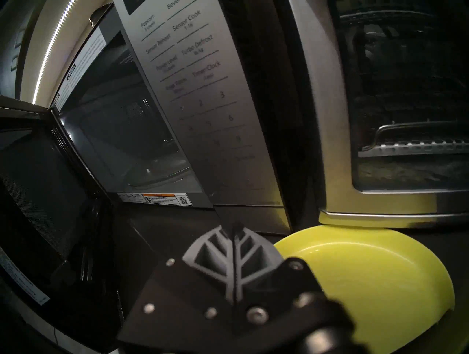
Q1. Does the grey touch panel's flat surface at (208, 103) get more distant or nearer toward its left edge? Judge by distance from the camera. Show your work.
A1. Normal (right, down, forward): [-0.39, 0.58, -0.71]
Result: More distant

